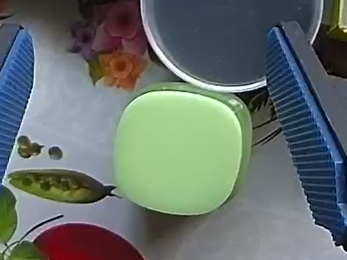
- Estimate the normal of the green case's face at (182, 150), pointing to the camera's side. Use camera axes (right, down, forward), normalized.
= x=-0.15, y=0.07, z=-0.99
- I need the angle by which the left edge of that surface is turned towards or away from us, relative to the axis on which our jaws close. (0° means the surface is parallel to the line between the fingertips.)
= away by 12 degrees
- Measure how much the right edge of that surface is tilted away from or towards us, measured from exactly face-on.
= towards by 8 degrees
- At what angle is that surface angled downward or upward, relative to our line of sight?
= down by 6 degrees
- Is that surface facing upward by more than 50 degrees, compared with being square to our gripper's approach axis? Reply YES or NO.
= NO
